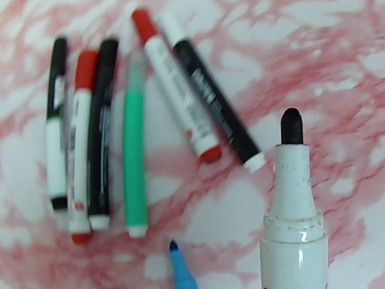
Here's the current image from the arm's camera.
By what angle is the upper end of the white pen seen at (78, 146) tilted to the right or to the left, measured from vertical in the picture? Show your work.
Ends: upper (89, 50); lower (80, 244)
Result: 3 degrees right

